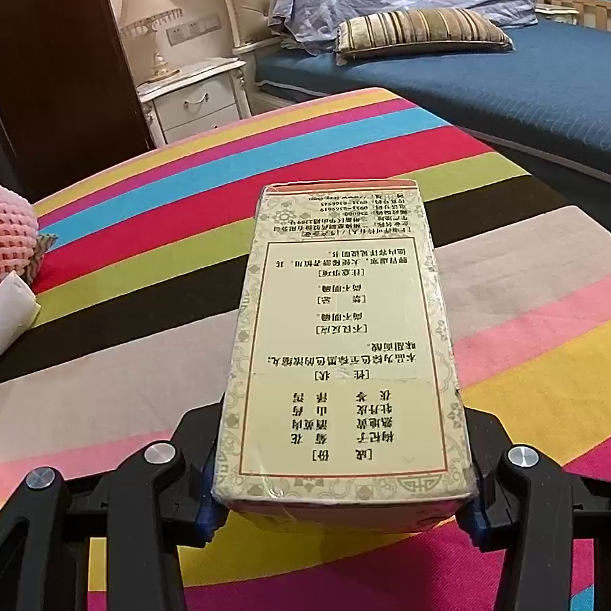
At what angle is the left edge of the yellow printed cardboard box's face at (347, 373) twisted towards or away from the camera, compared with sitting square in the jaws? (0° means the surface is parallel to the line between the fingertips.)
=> 3 degrees away
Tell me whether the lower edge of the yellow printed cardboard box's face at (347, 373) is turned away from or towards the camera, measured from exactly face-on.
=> towards
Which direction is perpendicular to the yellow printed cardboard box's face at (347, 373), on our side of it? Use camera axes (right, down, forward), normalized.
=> [-0.11, -0.60, -0.79]
